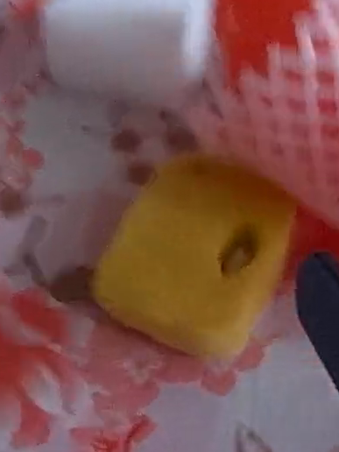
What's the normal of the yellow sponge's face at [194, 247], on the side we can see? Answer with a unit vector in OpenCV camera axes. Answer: x=0.02, y=-0.53, z=-0.84
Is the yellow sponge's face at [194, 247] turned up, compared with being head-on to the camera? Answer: yes
